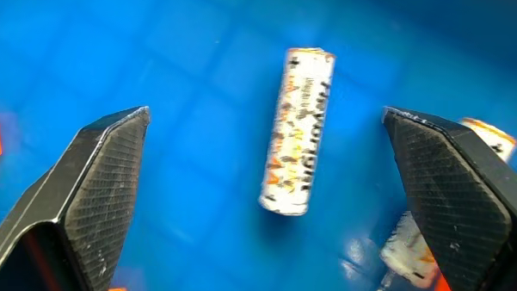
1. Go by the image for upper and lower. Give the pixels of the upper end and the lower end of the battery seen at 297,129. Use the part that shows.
314,47 and 279,213
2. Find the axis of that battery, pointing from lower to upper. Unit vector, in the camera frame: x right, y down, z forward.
x=0.21, y=-0.97, z=-0.16
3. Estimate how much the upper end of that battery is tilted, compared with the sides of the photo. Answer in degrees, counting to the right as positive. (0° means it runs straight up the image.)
12
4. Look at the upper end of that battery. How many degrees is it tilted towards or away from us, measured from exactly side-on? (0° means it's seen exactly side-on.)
towards by 5°
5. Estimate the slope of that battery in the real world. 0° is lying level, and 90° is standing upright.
0°
